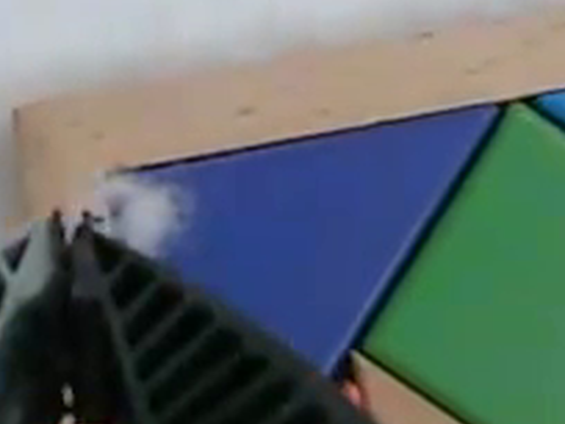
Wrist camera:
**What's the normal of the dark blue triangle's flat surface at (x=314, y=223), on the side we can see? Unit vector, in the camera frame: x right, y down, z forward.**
x=0.12, y=-0.02, z=-0.99

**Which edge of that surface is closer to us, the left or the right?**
the left edge

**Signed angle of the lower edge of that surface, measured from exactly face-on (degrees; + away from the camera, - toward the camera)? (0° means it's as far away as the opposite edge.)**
-1

